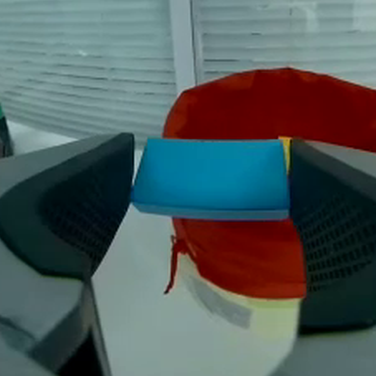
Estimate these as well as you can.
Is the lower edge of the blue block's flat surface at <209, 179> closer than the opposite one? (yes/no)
Yes
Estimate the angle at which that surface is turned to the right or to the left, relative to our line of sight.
To the left by 2°
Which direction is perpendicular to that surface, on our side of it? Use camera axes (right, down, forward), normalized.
x=-0.11, y=-0.24, z=-0.97
